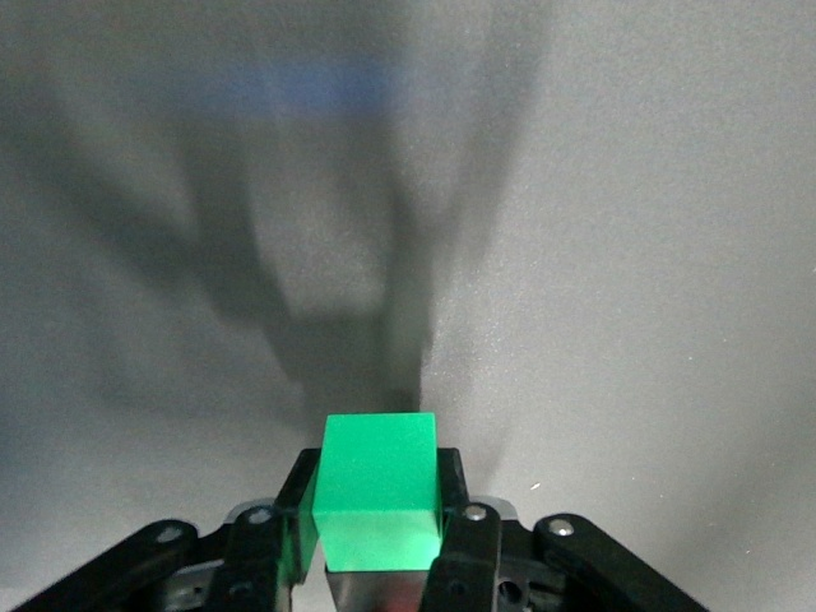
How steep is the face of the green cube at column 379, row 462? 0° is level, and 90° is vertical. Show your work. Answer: Normal (right, down, forward): (0.01, -0.82, -0.58)
Up: (0.05, 0.59, -0.81)
Result: 89 degrees
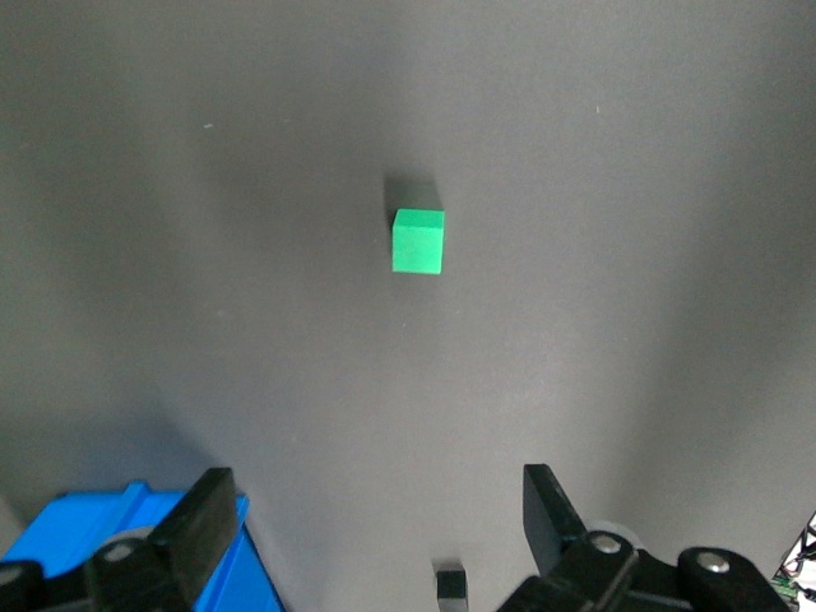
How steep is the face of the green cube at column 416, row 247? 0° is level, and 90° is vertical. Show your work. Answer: Normal (right, down, forward): (-0.16, 0.49, -0.86)
Up: (-0.08, 0.52, -0.85)
Result: 5 degrees
